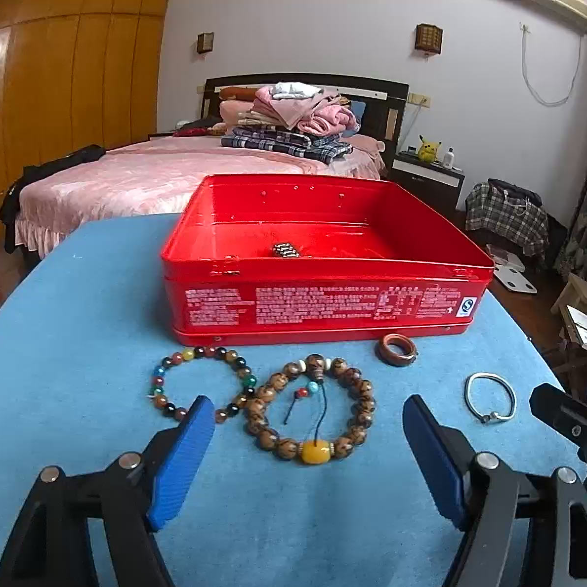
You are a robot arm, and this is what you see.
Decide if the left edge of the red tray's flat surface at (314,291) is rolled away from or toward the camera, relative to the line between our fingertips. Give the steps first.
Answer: Normal (right, down, forward): x=0.13, y=0.56, z=-0.82
Line between the fingertips: x=1.00, y=0.01, z=-0.04
Result: Toward the camera
